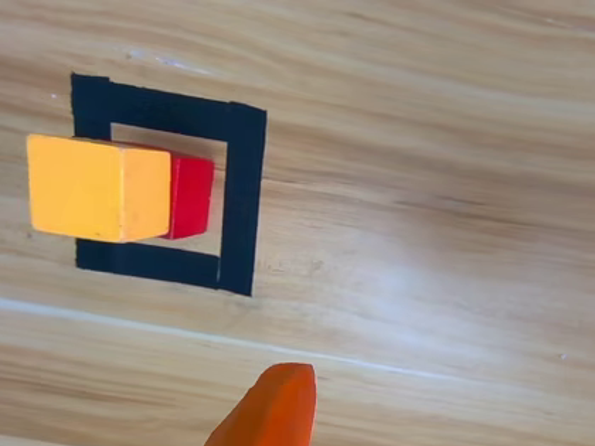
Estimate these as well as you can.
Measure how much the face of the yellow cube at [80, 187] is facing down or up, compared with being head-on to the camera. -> Down by 6°
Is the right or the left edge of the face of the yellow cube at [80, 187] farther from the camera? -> Left
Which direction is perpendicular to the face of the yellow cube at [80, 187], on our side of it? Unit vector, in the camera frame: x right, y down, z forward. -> x=-0.27, y=0.11, z=-0.96
